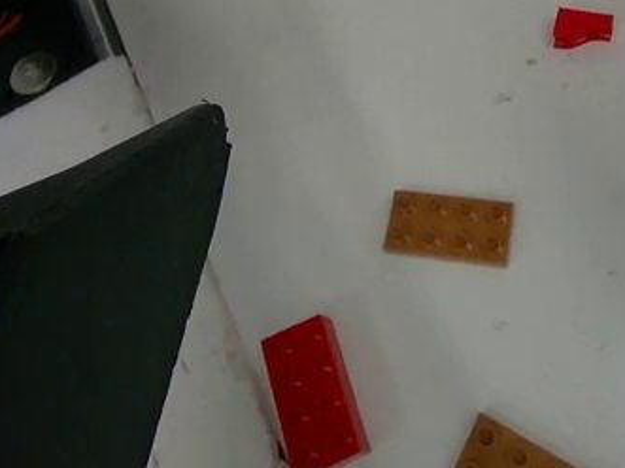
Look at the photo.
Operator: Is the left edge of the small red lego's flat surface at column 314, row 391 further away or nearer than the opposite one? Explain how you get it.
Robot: Normal (right, down, forward): x=-0.27, y=-0.27, z=-0.92
Result: further away
